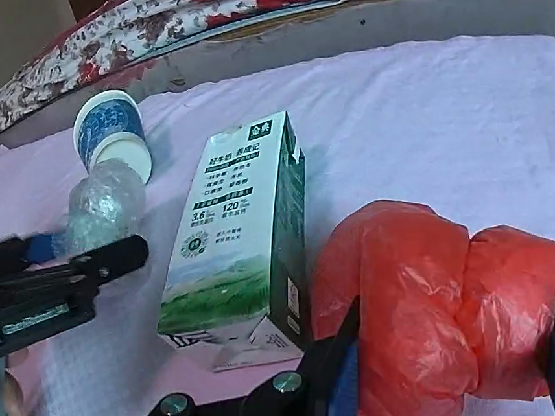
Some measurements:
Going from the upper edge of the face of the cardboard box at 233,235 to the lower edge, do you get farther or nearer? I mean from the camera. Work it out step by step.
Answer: Normal (right, down, forward): (-0.40, -0.68, -0.62)
Result: nearer
